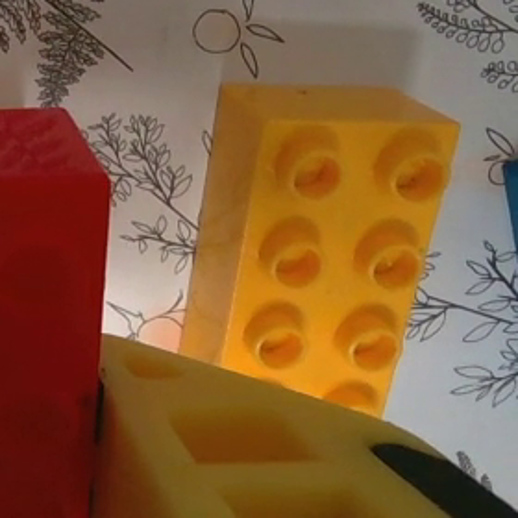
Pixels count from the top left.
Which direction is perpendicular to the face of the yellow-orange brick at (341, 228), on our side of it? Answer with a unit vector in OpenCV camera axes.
[0.34, 0.49, -0.80]
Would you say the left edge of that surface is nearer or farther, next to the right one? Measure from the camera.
nearer
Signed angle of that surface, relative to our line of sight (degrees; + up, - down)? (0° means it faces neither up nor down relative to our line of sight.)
-30
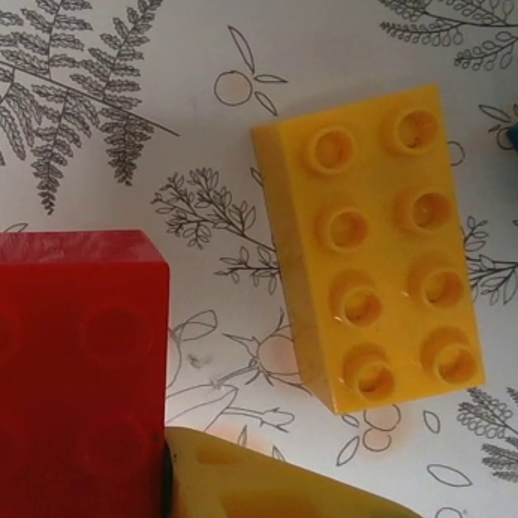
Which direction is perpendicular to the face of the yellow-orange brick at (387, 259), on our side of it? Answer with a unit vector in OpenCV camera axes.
[0.26, 0.17, -0.95]
